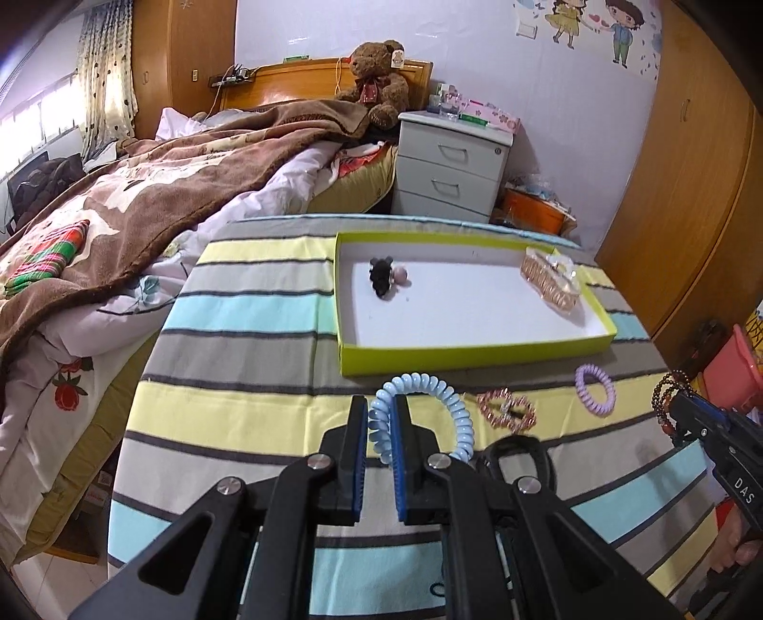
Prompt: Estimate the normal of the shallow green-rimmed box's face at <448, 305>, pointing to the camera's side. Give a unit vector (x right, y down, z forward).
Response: (0.10, -0.70, -0.70)

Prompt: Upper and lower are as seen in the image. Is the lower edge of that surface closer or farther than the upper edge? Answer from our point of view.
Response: Closer

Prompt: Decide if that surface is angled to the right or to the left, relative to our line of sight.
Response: Right

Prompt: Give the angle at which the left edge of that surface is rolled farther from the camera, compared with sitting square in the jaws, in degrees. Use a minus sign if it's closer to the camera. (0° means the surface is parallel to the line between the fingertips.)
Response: -5

